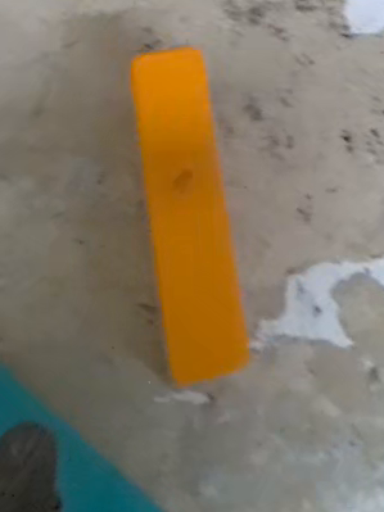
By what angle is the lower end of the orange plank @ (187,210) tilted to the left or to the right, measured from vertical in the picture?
9° to the right

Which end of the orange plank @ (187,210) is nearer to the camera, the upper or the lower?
the lower end

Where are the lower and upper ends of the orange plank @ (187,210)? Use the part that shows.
(213,380) and (163,50)

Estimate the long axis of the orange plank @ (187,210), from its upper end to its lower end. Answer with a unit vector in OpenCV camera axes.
(0.19, 0.97, -0.14)

